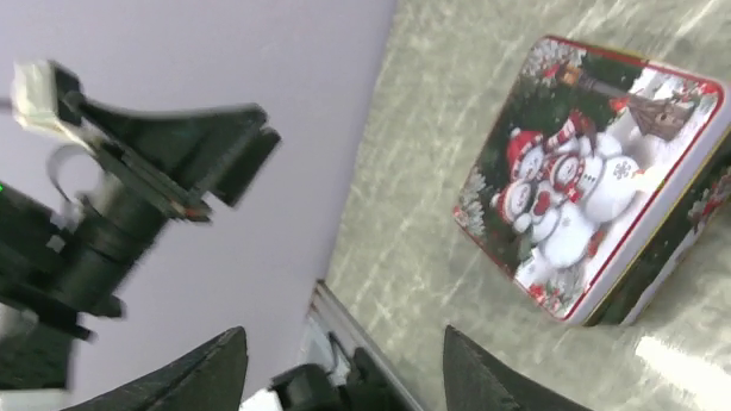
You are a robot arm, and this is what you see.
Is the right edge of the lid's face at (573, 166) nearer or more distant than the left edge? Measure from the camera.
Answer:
Nearer.
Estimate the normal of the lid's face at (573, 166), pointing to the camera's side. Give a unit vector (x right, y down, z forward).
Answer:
[-0.87, -0.19, -0.45]
